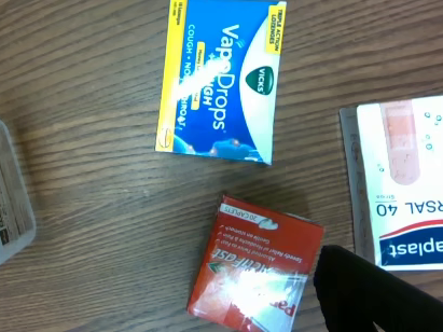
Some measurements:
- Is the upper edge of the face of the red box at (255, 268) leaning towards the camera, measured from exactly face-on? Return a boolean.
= True
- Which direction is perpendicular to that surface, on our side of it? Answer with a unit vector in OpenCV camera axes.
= (0.05, 0.07, -1.00)
